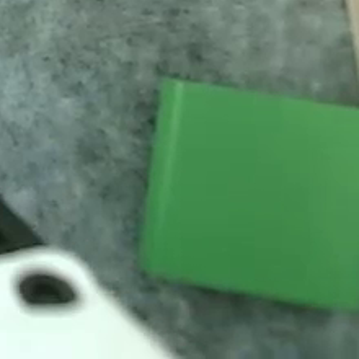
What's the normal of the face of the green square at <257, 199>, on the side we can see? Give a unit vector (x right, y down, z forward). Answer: (0.22, 0.11, -0.97)
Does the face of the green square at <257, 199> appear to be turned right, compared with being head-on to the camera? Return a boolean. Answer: true
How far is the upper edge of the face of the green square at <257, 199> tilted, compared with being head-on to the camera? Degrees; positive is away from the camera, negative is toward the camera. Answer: -8
